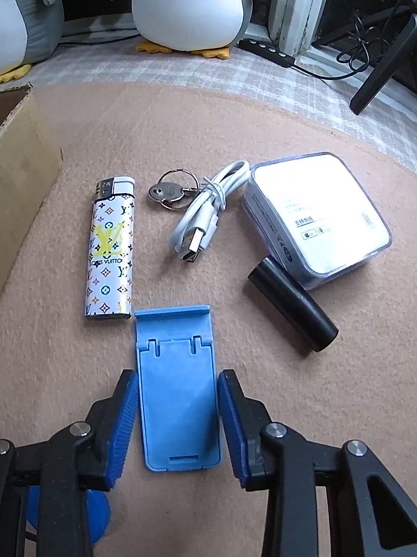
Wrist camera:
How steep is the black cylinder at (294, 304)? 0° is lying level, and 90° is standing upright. 1°
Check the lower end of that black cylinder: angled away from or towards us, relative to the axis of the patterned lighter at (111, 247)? away
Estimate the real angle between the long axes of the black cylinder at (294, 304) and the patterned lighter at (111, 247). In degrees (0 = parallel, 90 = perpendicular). 39°
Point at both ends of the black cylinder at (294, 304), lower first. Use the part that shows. (328, 345) and (258, 264)
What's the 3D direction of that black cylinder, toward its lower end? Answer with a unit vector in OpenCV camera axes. (0.67, 0.72, -0.17)
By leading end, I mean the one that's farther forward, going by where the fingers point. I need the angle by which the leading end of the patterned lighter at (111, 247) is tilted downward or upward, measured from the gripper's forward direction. up by 62°
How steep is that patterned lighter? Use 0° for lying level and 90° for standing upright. 0°
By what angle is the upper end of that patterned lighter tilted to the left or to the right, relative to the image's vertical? right by 3°
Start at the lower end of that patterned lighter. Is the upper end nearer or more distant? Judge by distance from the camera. more distant
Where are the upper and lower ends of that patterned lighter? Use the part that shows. (117, 175) and (108, 319)
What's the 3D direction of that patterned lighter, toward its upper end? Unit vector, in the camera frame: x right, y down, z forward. (-0.07, -0.94, 0.33)
